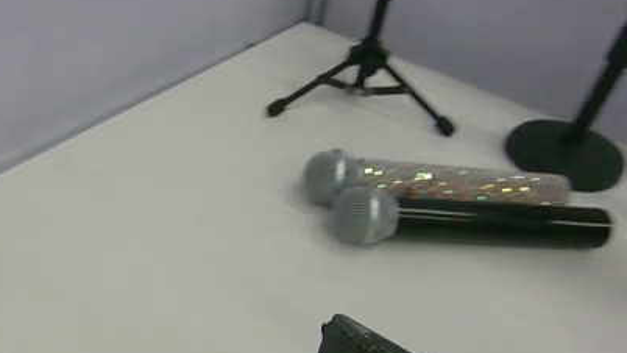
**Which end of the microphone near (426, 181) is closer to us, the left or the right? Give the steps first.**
Ends: left (304, 169); right (570, 195)
Axis, right to left (right, down, forward): (-0.96, -0.11, -0.24)
Result: Left.

